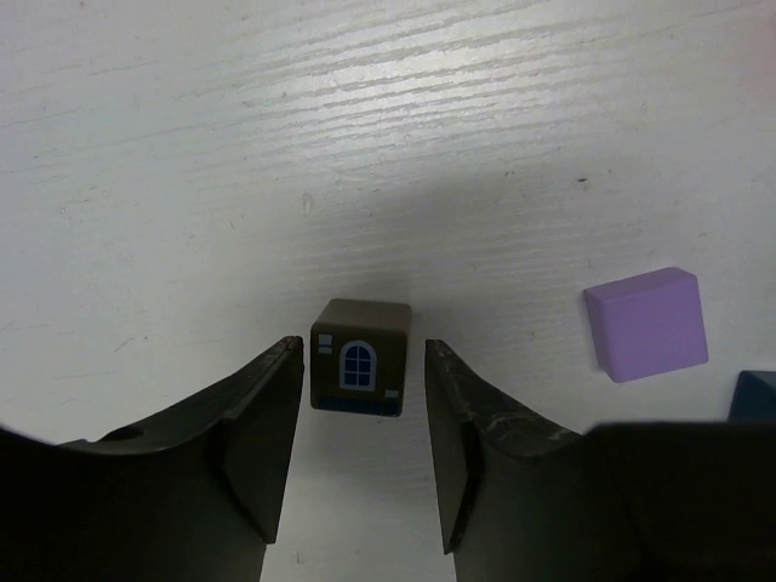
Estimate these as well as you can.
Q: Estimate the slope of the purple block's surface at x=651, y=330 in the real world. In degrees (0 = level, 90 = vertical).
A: 2°
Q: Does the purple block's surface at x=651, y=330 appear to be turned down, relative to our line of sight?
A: yes
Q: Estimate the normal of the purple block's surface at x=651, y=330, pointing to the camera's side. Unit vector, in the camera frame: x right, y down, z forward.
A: [-0.10, 0.24, -0.97]
